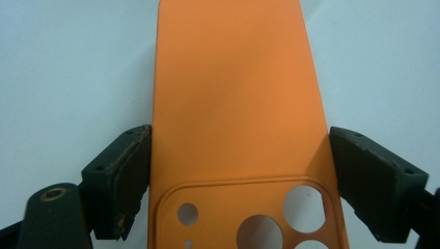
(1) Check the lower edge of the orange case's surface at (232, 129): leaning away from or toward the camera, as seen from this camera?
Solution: Toward
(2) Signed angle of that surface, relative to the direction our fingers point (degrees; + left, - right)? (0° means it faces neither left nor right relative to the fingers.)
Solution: 0
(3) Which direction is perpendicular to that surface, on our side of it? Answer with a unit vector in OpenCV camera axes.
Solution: x=0.00, y=-0.33, z=-0.94
